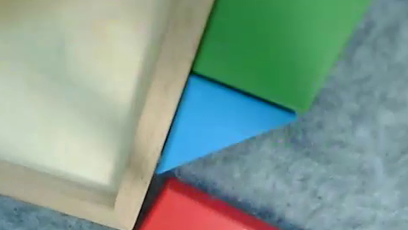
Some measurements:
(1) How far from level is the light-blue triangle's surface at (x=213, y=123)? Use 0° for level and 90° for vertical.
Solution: 2 degrees
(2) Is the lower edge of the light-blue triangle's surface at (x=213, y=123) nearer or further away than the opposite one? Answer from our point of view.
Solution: further away
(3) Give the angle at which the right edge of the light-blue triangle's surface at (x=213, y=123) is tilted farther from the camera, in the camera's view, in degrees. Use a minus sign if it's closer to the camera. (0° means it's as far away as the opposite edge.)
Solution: -1
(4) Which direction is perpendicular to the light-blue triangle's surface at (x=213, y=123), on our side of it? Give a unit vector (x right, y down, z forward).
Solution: (-0.04, 0.41, -0.91)
